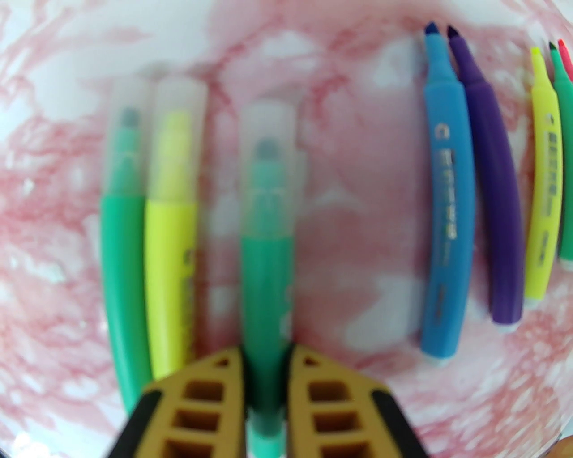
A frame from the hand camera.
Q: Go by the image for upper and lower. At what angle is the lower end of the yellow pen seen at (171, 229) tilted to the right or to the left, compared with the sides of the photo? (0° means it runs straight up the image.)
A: to the left by 2 deg
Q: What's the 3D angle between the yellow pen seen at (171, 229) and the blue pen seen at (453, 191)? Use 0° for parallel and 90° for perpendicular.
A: 8 deg
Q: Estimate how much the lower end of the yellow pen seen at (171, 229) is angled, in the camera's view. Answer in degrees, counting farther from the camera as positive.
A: 3
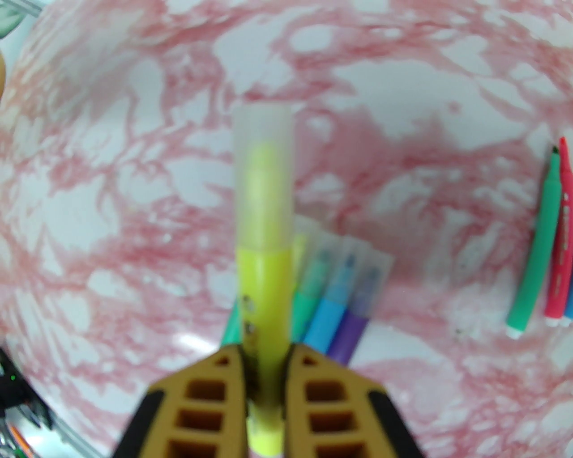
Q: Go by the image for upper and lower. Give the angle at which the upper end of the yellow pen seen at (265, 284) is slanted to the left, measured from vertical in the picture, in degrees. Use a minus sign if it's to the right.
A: 0
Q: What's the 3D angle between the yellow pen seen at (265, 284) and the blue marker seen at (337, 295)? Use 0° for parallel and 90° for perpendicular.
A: 24 deg
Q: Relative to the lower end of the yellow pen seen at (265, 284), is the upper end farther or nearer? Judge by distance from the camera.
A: nearer
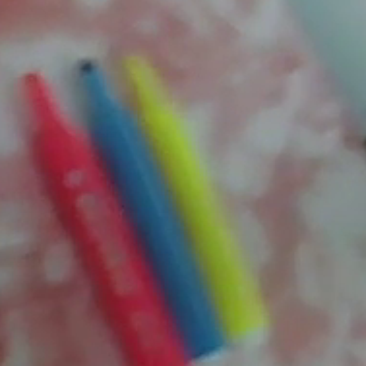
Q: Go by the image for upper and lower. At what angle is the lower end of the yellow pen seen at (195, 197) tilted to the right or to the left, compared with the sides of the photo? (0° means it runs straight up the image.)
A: to the right by 24 deg
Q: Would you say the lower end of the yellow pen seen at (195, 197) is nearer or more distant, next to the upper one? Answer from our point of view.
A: nearer
